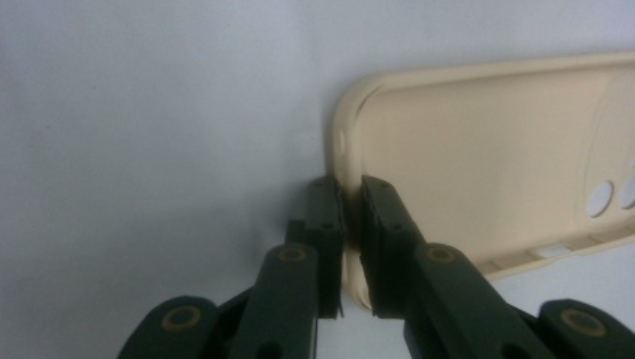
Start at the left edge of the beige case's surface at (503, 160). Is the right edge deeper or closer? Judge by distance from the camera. Deeper.
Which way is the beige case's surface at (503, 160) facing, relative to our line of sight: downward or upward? Downward.
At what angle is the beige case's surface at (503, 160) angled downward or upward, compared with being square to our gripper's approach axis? 0°.
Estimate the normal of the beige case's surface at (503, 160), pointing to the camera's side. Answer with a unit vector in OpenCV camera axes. (0.32, 0.29, -0.90)
